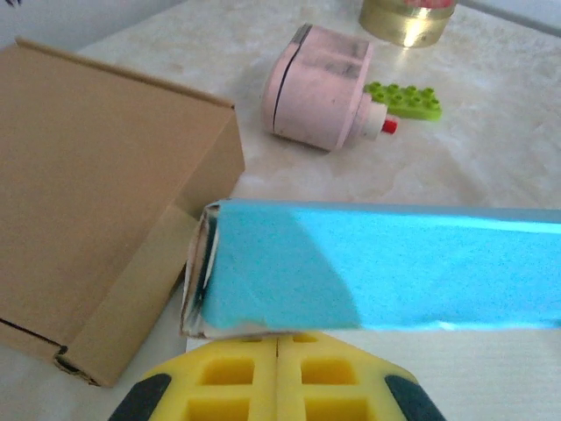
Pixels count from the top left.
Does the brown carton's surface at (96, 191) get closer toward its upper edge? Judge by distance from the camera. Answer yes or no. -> No
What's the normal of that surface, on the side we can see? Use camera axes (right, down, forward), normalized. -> x=0.12, y=-0.59, z=-0.79
